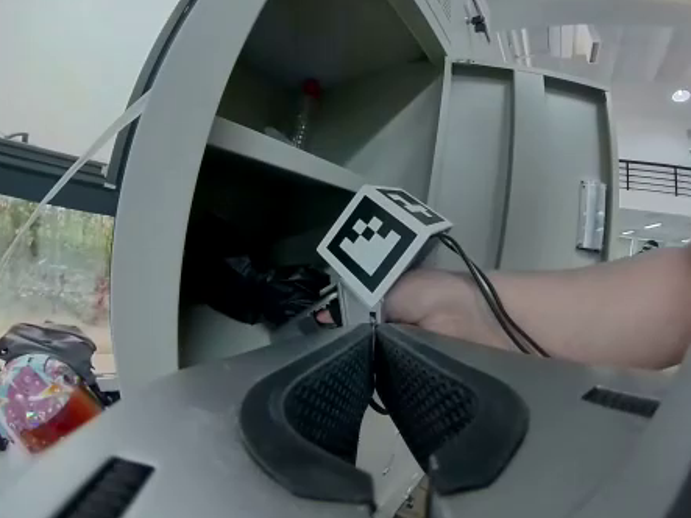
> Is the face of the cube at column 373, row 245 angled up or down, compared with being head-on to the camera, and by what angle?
7 degrees up
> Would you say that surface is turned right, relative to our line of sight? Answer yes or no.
no
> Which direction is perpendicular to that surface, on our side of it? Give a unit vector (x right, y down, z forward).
[-0.44, -0.07, -0.90]
